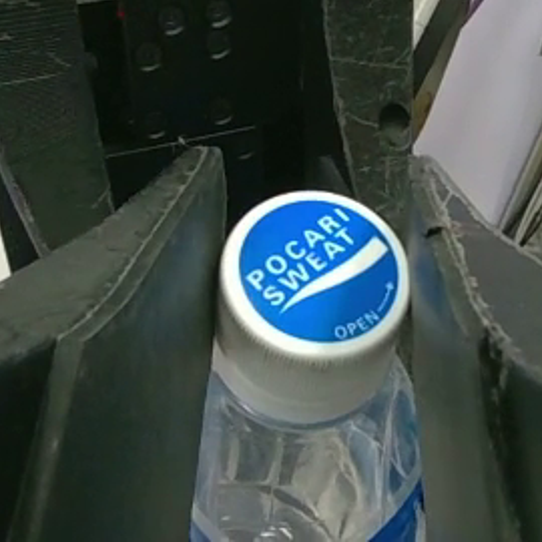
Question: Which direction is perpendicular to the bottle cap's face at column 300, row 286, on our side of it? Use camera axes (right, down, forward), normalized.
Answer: x=0.03, y=-0.46, z=-0.89

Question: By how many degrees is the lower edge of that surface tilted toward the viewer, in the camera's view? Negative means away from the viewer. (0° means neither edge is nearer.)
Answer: 26

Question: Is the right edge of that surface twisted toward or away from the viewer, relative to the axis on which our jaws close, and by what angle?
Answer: away by 6 deg

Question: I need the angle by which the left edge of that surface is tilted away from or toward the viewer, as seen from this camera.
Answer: toward by 4 deg

